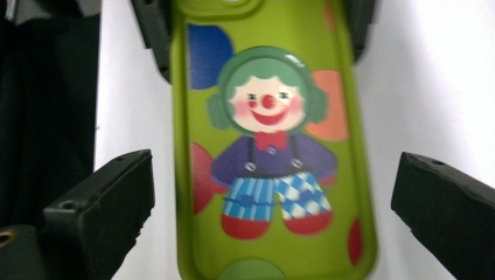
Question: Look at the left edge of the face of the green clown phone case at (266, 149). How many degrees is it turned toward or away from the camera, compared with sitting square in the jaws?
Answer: 0 degrees

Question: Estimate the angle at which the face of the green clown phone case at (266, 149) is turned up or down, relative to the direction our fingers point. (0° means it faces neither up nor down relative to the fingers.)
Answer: up by 28 degrees

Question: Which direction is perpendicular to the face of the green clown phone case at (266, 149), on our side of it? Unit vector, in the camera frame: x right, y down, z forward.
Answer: (0.01, -0.17, -0.98)

